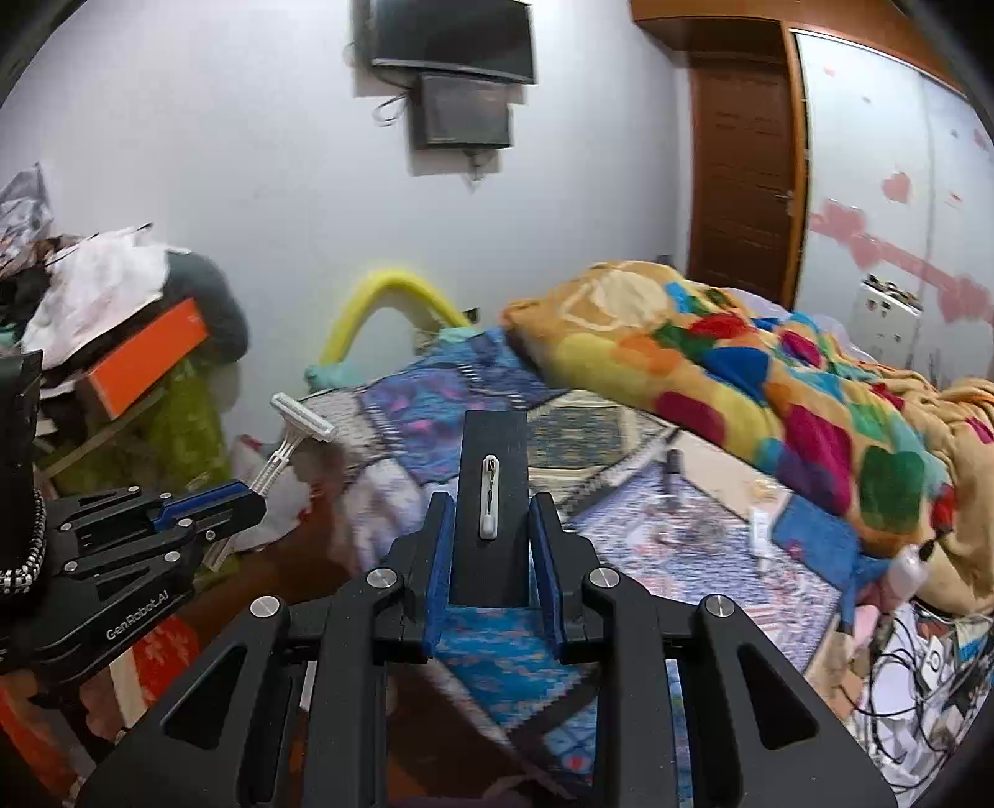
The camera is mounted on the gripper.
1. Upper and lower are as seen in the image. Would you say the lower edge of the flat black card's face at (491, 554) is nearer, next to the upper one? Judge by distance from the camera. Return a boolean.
True
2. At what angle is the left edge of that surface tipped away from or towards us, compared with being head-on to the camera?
3° towards
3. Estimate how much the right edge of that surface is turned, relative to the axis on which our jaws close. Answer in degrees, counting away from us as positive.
2
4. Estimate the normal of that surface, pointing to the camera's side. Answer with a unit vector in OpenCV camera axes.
[0.06, -0.63, -0.77]
